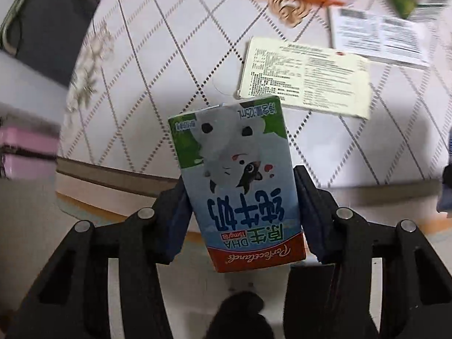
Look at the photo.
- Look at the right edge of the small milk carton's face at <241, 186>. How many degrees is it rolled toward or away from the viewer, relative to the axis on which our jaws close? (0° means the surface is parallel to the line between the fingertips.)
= Toward the viewer by 2°
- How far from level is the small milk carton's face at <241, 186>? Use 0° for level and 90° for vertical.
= 16°
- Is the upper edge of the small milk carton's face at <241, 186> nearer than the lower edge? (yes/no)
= Yes
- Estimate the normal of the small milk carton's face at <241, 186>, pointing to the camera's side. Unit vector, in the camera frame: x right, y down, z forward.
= x=-0.09, y=0.25, z=-0.96
